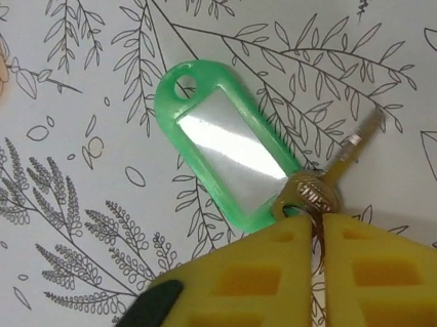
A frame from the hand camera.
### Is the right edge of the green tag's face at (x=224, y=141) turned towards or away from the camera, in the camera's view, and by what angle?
towards the camera by 30°

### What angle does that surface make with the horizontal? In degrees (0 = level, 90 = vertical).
1°

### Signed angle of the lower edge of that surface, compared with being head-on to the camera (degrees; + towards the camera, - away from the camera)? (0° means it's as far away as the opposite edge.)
-4

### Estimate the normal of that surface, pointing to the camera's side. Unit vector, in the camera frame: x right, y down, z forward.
[-0.51, 0.11, -0.85]

